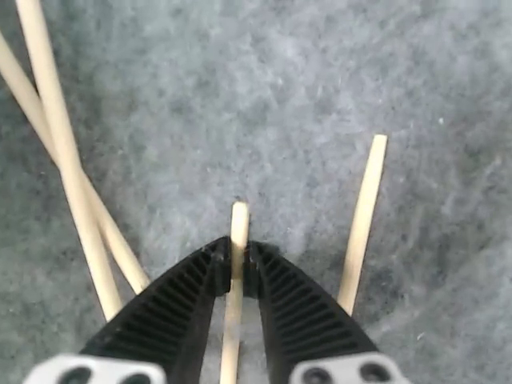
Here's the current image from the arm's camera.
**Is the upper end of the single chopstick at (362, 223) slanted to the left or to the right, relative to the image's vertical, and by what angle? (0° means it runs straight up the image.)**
12 degrees right

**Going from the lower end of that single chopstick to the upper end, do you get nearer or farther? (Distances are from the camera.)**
nearer

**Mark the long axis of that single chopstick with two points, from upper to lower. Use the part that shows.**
(381, 134) and (343, 313)

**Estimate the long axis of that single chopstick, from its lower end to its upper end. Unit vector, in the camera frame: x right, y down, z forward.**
[0.17, -0.98, -0.11]

